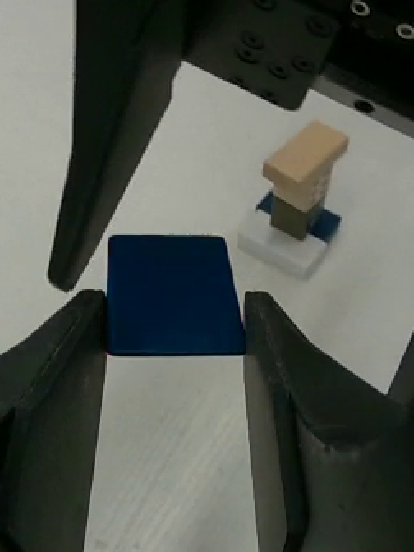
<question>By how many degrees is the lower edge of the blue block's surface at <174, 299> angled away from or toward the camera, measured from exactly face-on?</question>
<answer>toward by 45 deg</answer>
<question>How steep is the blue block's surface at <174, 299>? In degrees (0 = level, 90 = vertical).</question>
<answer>9 deg</answer>
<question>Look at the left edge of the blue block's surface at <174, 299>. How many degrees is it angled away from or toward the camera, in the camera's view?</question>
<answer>toward by 2 deg</answer>
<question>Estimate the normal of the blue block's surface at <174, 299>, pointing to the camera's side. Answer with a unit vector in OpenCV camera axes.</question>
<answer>[0.06, -0.74, -0.67]</answer>
